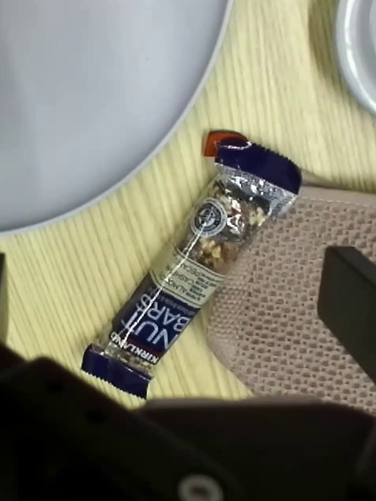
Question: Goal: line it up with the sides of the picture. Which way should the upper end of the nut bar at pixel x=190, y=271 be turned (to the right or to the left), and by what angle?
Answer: turn it 37 deg to the left

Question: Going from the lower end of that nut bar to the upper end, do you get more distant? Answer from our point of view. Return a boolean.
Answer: false

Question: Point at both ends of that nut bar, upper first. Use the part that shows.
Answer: x=277, y=152 and x=104, y=386

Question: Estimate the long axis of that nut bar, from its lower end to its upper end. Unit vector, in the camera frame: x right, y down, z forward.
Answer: x=0.55, y=-0.78, z=-0.30

